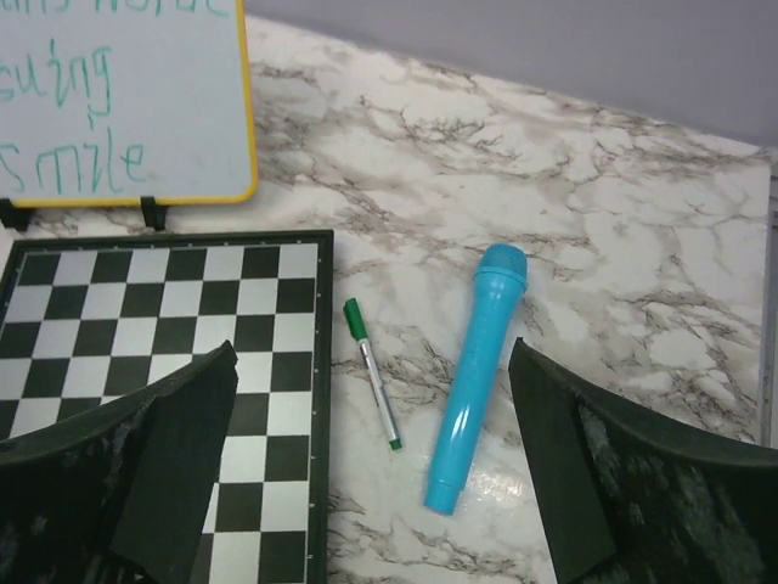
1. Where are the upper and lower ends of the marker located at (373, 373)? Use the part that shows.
(348, 299) and (398, 449)
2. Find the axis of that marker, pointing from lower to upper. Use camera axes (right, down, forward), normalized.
(-0.32, -0.87, 0.36)
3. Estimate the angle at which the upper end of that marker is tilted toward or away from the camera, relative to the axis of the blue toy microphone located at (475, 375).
away by 4°
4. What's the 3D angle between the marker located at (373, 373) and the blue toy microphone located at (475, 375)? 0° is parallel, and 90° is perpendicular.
36°
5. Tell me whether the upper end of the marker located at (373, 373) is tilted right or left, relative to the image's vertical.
left
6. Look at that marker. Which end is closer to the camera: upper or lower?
lower
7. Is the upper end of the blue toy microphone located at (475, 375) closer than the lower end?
nope
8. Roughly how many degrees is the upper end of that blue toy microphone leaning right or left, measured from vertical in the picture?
right by 14°
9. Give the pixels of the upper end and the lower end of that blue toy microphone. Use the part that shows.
(507, 244) and (440, 513)
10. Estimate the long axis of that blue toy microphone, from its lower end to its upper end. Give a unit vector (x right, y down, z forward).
(0.29, -0.90, 0.32)
